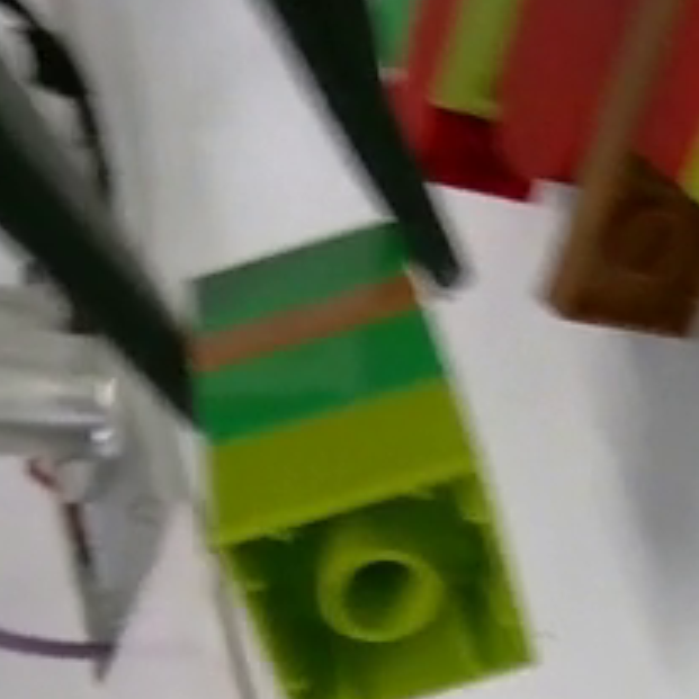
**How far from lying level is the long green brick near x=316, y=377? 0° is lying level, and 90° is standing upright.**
53°

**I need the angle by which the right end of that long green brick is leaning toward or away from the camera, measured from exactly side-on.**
4° toward the camera

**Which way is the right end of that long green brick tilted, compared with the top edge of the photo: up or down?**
Up

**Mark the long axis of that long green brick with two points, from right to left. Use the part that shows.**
x=433, y=340 and x=197, y=415

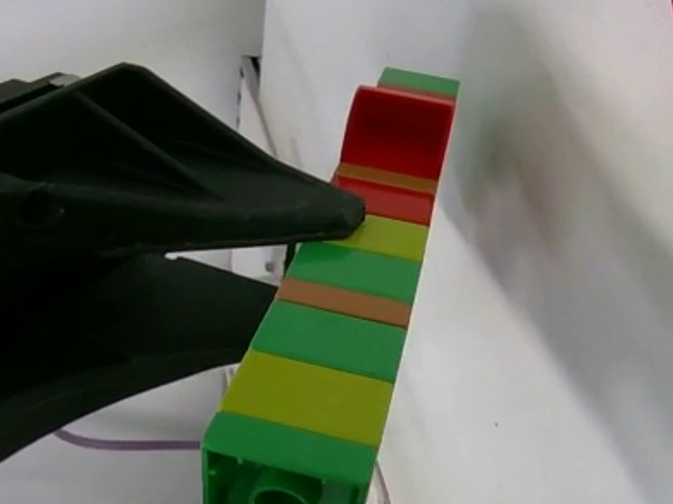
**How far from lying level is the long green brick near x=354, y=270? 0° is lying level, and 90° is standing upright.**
58°

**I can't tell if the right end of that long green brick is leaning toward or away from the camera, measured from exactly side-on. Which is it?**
Toward the camera

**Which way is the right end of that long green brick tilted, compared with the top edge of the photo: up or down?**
Down

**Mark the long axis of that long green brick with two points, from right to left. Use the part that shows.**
x=418, y=283 and x=290, y=256

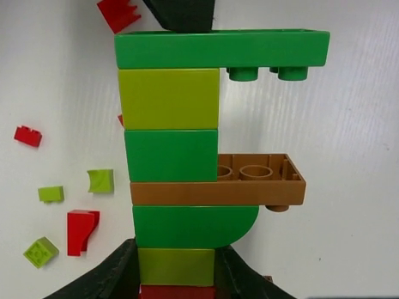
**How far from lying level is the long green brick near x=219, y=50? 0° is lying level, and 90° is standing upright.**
1°

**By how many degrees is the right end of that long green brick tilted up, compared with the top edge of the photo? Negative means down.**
1

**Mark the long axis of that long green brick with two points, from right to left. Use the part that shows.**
x=328, y=47 and x=115, y=52

